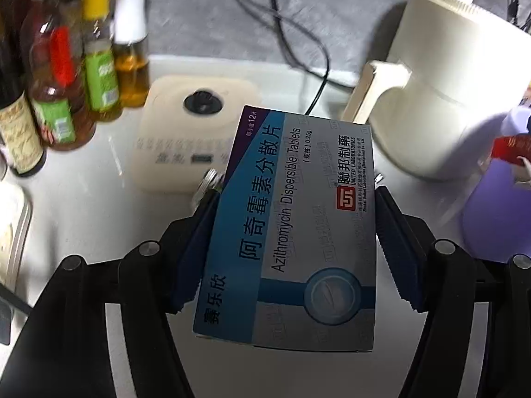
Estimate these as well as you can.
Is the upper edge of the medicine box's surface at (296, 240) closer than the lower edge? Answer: no
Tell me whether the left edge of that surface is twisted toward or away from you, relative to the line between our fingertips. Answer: toward
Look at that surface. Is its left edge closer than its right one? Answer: yes
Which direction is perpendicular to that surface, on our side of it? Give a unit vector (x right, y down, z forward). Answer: x=0.07, y=-0.39, z=-0.92
